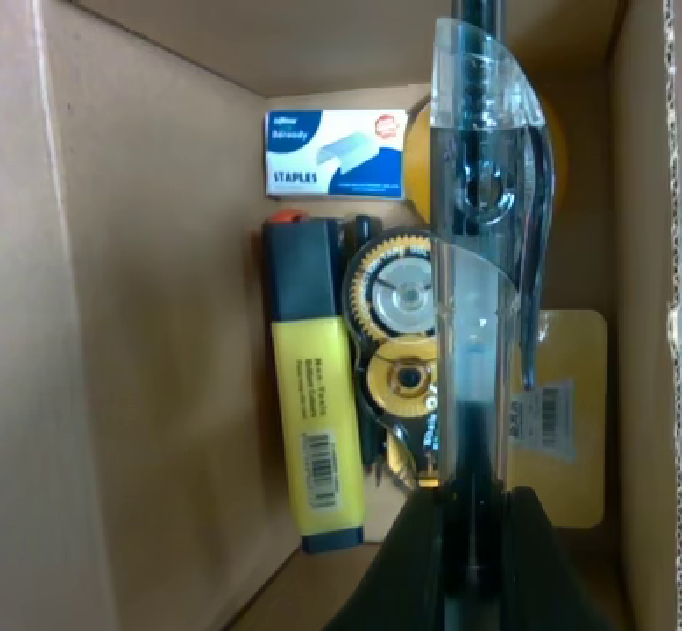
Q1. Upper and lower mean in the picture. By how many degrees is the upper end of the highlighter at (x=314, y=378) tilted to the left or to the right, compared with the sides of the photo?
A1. Left by 6 deg.

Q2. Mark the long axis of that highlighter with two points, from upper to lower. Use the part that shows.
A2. (x=298, y=213) and (x=332, y=550)

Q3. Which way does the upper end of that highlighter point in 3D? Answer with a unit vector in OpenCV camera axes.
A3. x=-0.10, y=-1.00, z=-0.01

